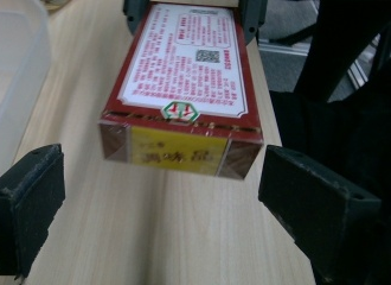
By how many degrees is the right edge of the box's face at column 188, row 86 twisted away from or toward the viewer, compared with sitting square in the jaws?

0°.

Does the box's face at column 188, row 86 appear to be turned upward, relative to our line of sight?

Yes.

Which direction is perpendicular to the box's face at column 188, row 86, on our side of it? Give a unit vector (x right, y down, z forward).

[0.16, -0.65, -0.75]

